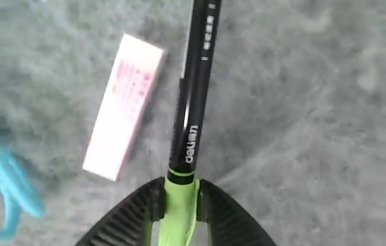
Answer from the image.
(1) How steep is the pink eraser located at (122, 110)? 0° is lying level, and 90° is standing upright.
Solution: 0°
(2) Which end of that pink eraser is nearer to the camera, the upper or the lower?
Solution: The upper end
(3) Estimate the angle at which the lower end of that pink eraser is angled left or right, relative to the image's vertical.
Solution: 18° left
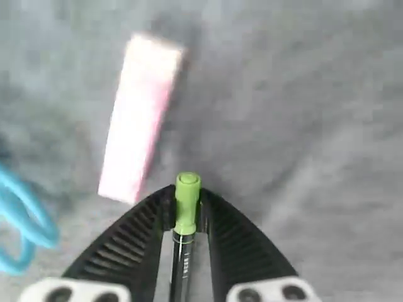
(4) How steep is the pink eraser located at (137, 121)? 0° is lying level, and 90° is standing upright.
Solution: 2°
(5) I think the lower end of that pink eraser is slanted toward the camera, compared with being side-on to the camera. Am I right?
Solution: No
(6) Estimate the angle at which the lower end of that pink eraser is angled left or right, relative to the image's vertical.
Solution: 14° left
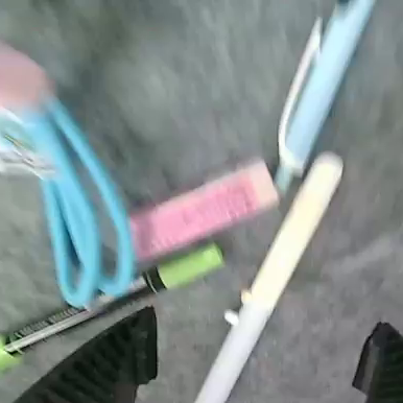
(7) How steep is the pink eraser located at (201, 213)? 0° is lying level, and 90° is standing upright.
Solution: 1°
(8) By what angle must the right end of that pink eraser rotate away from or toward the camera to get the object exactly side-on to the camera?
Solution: Turn it 7° away from the camera
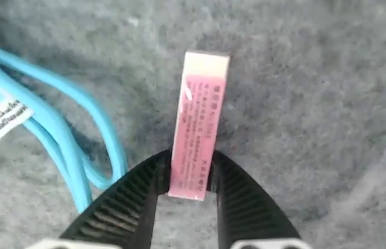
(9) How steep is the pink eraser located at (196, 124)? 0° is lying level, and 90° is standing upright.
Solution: 1°
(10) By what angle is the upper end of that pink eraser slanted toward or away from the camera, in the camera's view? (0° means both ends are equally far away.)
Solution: 22° toward the camera
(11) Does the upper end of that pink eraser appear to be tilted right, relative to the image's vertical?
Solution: Yes
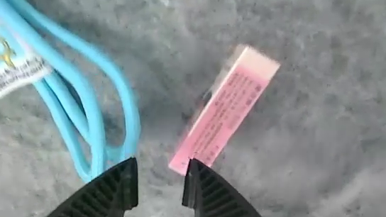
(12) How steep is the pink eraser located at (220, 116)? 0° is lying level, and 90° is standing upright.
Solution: 1°
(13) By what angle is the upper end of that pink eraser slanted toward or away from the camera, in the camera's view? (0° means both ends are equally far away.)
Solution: 10° toward the camera
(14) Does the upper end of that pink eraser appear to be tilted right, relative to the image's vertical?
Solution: Yes
